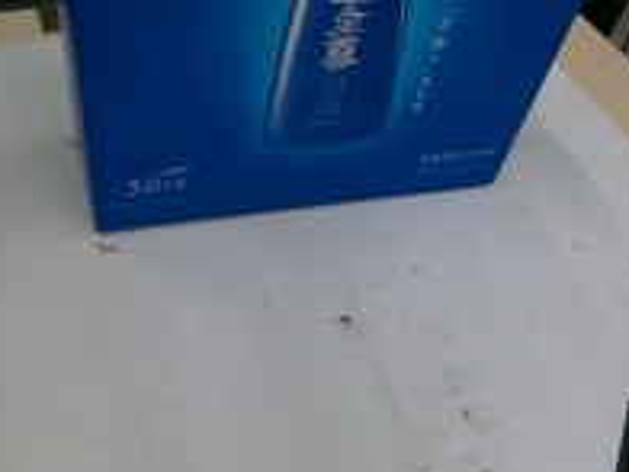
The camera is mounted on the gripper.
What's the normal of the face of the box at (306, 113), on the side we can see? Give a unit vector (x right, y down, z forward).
(0.30, 0.67, -0.67)
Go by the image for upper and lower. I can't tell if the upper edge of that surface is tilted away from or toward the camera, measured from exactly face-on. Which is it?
toward
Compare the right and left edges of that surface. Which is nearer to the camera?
left
